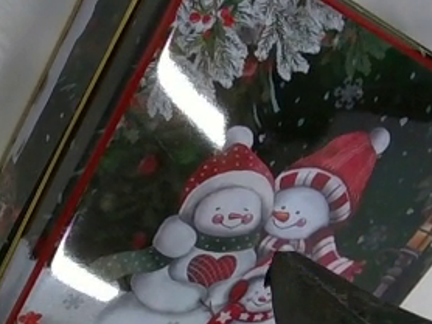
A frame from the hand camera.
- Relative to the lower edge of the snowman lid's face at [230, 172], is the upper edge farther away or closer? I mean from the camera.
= closer
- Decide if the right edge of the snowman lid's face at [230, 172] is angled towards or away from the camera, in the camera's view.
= away from the camera
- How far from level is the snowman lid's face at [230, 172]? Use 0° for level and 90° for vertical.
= 3°
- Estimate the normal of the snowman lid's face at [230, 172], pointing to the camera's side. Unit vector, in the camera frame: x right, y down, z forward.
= (0.42, 0.48, -0.77)
